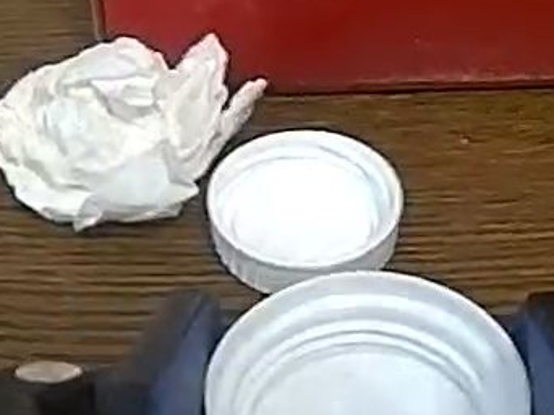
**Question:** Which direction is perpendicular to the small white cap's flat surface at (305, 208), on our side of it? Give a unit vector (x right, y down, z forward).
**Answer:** (0.00, -0.66, -0.75)

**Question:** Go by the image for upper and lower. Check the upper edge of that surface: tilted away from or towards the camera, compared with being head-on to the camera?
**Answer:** Away.

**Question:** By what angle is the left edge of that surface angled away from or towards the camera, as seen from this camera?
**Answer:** 2° towards.

